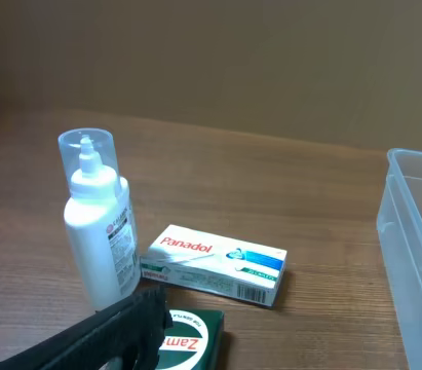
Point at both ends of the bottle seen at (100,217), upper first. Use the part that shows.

(86,128) and (114,306)

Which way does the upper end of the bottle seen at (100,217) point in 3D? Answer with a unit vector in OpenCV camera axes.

x=-0.02, y=-0.93, z=-0.36

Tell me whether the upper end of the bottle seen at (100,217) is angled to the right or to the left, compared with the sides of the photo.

Left.

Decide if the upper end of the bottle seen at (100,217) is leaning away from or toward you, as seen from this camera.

Toward.

